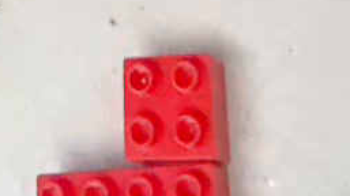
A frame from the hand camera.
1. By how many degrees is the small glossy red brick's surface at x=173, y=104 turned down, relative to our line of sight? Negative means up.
-6
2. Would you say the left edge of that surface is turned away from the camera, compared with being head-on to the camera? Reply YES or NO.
YES
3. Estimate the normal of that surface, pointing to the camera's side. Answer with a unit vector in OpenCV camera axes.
(-0.26, -0.10, -0.96)
